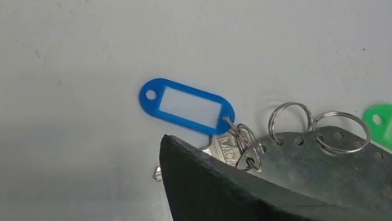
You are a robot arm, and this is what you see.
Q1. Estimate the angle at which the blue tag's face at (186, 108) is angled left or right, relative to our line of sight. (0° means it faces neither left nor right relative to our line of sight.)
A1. 19 deg right

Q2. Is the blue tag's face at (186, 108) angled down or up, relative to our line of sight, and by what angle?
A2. 12 deg up

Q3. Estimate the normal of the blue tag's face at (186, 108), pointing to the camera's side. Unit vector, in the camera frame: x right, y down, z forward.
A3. x=0.35, y=-0.19, z=-0.92

